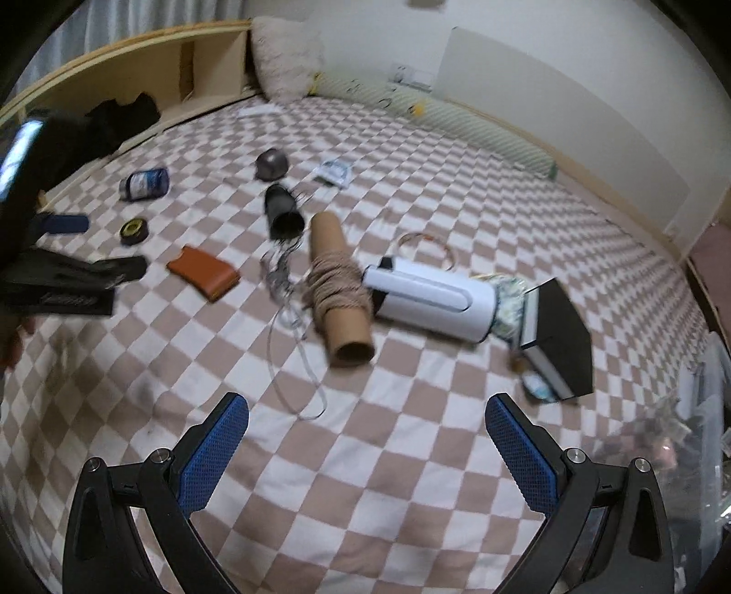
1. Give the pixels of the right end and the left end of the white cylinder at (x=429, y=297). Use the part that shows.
(x=494, y=320) and (x=363, y=276)
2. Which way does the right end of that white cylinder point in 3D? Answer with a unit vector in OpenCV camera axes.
[0.95, 0.30, -0.09]
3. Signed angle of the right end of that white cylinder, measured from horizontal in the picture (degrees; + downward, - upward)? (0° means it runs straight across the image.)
18
